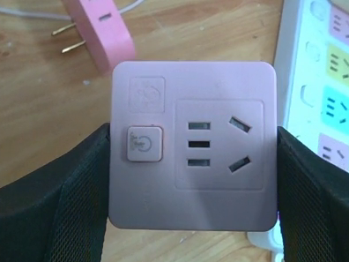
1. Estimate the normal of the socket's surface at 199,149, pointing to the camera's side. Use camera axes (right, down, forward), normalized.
[-0.05, -0.13, -0.99]
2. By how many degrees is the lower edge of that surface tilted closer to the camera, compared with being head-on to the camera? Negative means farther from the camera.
5
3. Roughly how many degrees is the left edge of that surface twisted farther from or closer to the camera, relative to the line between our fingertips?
Closer to the camera by 1 degree.
